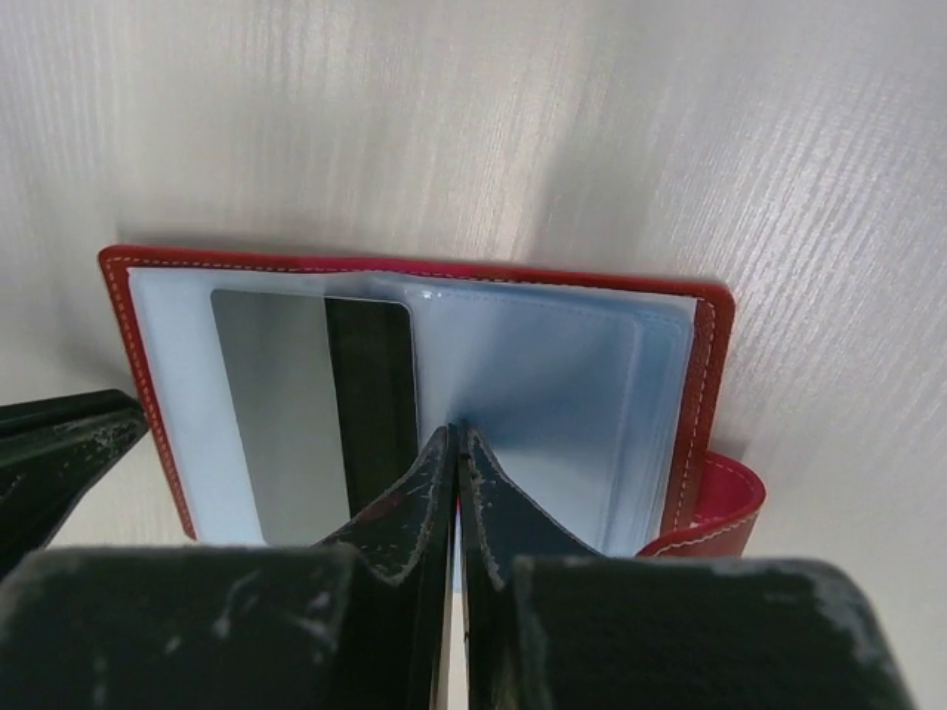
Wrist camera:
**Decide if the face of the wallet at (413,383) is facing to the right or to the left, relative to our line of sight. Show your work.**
Normal (right, down, forward): x=-0.22, y=0.42, z=-0.88
Result: left

